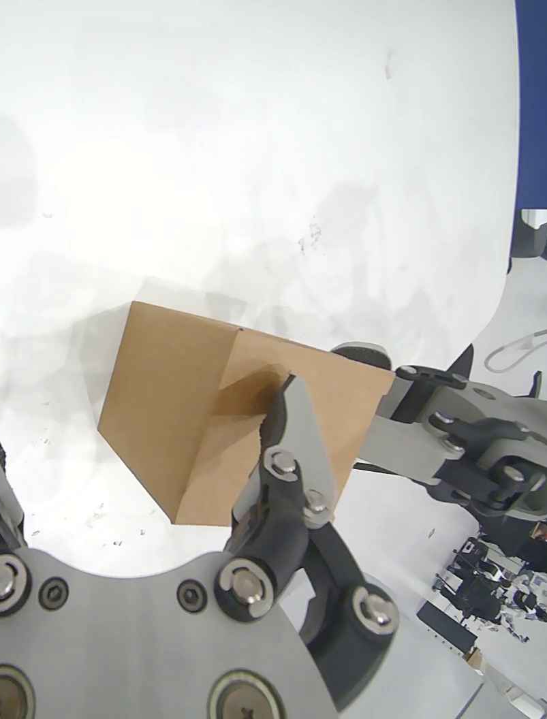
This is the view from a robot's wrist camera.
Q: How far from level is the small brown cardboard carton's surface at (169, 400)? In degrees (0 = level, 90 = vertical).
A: 89 degrees.
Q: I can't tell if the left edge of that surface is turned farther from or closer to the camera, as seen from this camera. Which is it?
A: Farther from the camera.
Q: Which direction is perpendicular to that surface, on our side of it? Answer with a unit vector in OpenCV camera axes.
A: [-0.59, -0.13, -0.80]
